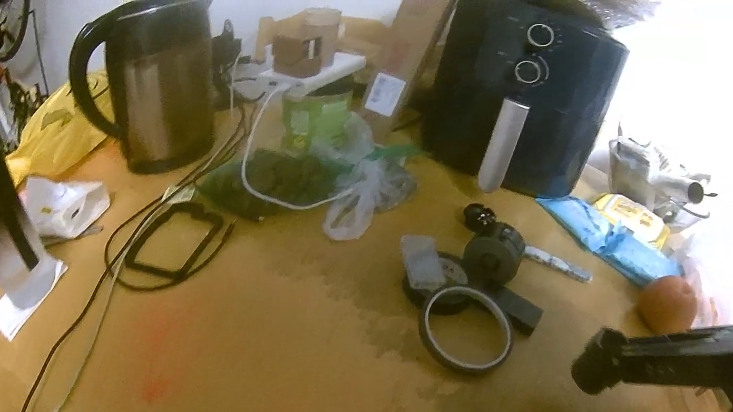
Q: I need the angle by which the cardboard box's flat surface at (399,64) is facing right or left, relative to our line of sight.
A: Left by 10 degrees.
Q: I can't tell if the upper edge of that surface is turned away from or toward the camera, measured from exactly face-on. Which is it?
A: Toward.
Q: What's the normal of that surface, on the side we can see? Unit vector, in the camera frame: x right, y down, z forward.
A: (-0.23, 0.50, -0.83)
